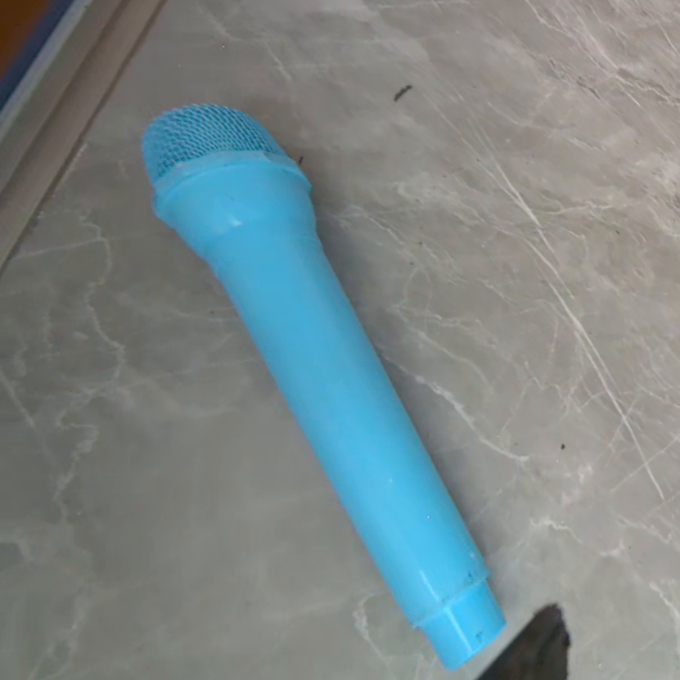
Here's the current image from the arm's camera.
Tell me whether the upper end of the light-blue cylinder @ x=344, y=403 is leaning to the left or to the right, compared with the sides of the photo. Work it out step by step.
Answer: Ends: upper x=184, y=107; lower x=478, y=650
Result: Left
